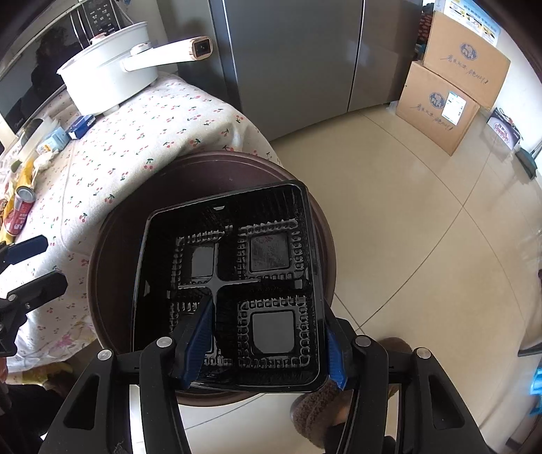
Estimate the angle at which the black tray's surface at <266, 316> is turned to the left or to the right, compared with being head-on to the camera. 13° left
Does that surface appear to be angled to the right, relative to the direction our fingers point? no
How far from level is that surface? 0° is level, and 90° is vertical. 10°
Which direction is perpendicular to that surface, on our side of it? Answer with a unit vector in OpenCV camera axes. (-0.20, -0.46, -0.87)
